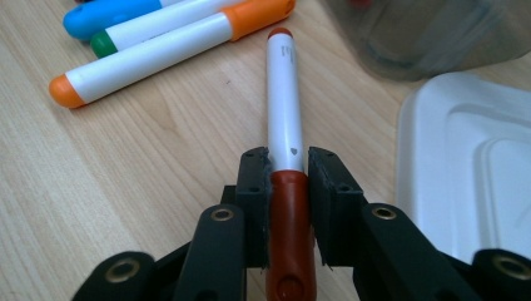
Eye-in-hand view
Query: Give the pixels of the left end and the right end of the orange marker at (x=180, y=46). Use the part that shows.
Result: (x=51, y=95) and (x=295, y=2)
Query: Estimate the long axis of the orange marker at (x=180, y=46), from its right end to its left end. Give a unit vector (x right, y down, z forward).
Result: (-0.82, 0.47, -0.32)
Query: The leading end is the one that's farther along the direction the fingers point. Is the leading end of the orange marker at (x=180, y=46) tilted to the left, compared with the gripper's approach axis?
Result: No.
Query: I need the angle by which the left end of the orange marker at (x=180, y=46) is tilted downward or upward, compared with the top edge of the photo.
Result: 21 degrees down.
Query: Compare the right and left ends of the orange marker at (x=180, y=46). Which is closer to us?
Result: Left.
